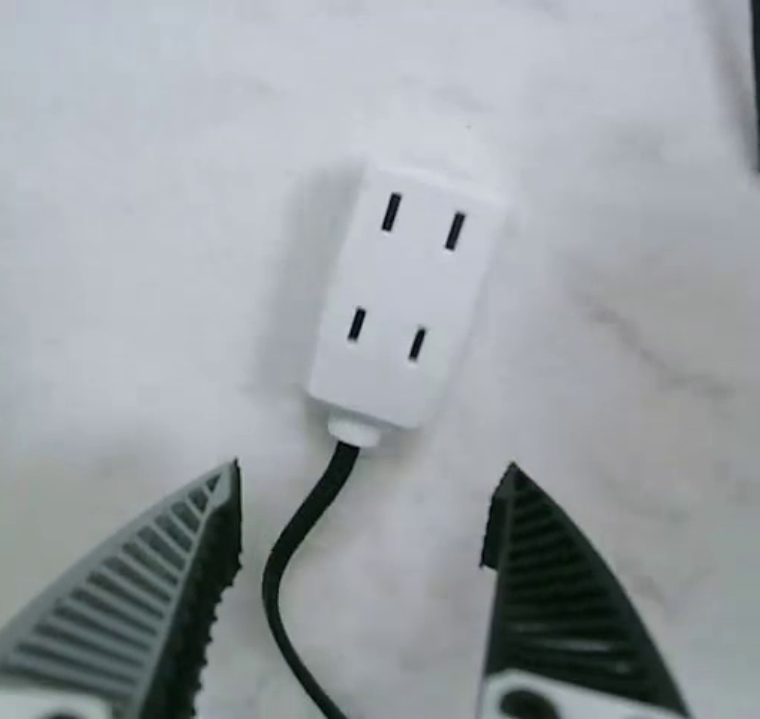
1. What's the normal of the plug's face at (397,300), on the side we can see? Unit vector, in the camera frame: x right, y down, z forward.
[0.10, 0.29, -0.95]
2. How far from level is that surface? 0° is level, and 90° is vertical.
4°
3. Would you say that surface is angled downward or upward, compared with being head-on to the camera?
Down
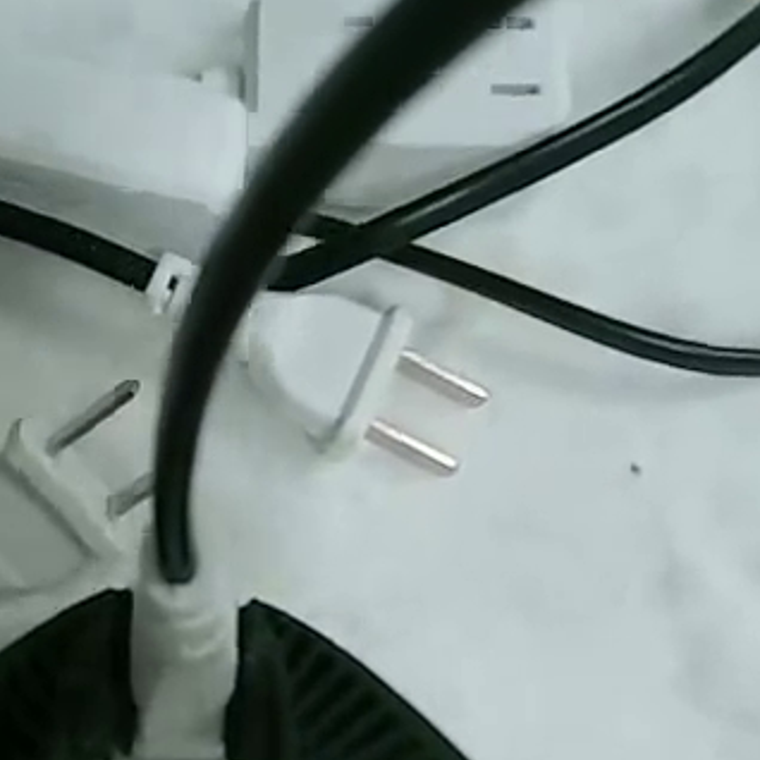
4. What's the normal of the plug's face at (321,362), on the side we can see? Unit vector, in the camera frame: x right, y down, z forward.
[0.33, -0.25, -0.91]
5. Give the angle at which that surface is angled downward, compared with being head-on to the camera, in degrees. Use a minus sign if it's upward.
-16
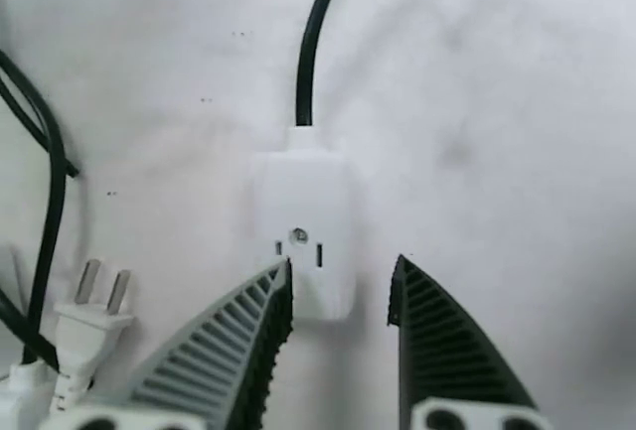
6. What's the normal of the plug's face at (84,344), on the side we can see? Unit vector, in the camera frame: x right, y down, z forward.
[-0.10, 0.21, -0.97]
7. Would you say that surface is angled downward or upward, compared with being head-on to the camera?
Down
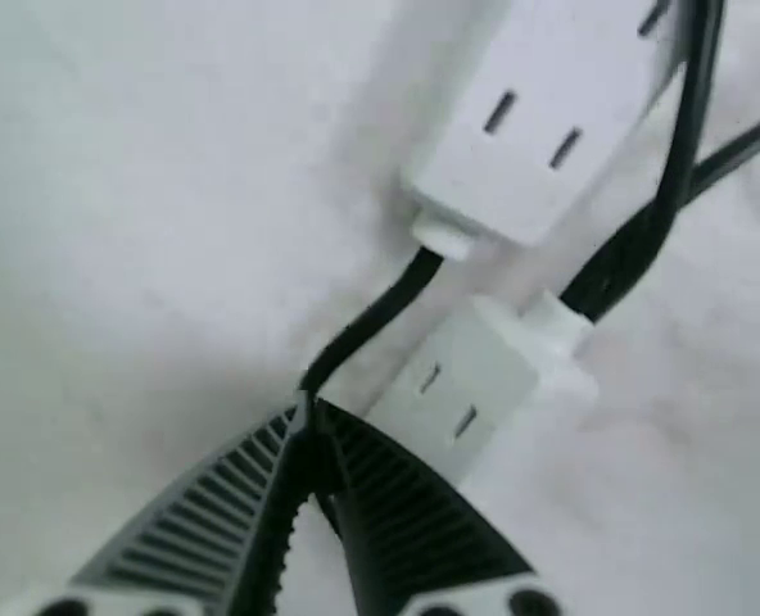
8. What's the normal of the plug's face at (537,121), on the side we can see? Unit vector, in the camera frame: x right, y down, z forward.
[0.11, 0.52, -0.84]
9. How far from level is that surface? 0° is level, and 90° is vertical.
2°
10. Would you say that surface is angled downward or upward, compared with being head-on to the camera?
Down
